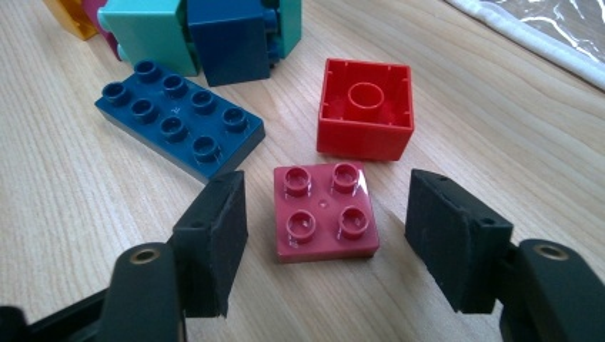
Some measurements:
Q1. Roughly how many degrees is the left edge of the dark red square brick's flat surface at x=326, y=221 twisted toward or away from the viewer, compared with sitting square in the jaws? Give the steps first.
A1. Normal (right, down, forward): (0.00, -0.48, -0.88)
Line between the fingertips: (1.00, 0.01, 0.01)
Result: 0 deg.

